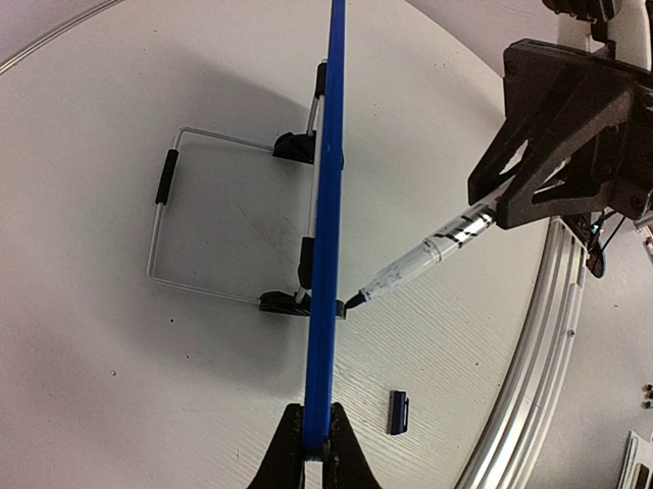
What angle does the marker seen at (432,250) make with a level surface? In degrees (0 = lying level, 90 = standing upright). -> 20°
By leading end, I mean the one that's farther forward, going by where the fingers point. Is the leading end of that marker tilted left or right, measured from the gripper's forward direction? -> right
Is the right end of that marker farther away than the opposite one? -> yep
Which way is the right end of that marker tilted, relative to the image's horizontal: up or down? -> up
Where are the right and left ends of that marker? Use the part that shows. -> (516,190) and (345,307)
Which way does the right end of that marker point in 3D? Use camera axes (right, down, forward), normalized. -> x=0.85, y=-0.51, z=0.11
